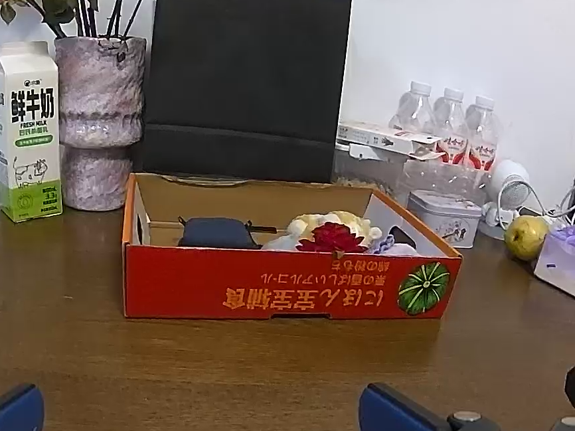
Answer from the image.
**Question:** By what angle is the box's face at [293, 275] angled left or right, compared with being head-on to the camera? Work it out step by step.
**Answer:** Normal (right, down, forward): (0.25, 0.39, -0.89)
Result: right by 17°

